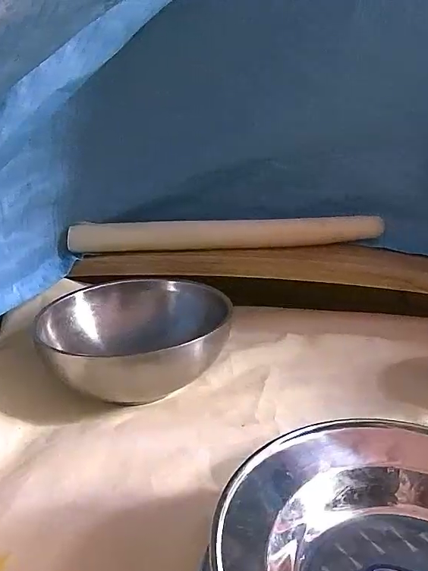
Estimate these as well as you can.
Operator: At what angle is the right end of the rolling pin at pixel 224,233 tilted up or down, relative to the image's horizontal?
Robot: up by 2 degrees
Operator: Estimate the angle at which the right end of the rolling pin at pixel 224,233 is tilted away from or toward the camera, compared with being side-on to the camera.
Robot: away by 6 degrees
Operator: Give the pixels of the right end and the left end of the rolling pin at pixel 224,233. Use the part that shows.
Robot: 383,234 and 67,248
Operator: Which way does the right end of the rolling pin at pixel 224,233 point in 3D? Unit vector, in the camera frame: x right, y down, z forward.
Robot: [1.00, -0.05, 0.07]
